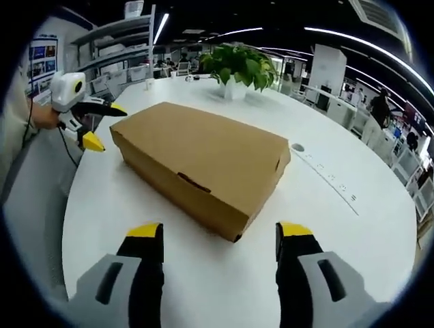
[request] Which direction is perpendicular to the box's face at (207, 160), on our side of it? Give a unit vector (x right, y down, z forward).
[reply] x=0.02, y=-0.74, z=-0.67
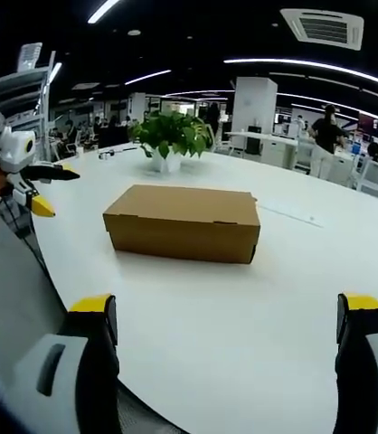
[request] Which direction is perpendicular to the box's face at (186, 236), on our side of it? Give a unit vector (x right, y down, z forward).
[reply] x=-0.18, y=0.52, z=-0.83
